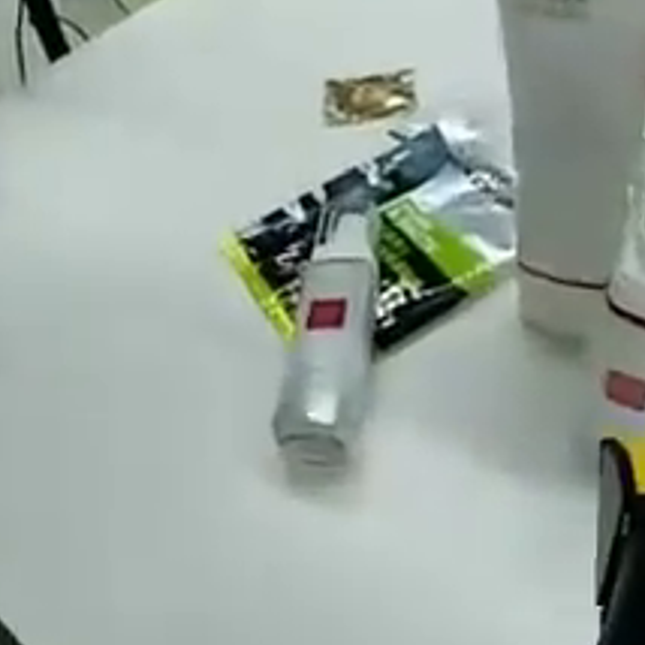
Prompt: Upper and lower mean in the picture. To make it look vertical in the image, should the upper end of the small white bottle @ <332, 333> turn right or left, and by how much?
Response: turn it 7 deg left

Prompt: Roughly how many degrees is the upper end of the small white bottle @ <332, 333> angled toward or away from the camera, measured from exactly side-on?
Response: 39 deg away from the camera

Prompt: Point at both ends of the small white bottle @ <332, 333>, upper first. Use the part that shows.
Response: <347, 197> and <314, 469>

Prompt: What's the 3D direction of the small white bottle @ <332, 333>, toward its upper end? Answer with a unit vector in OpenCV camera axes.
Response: (0.10, -0.78, 0.61)

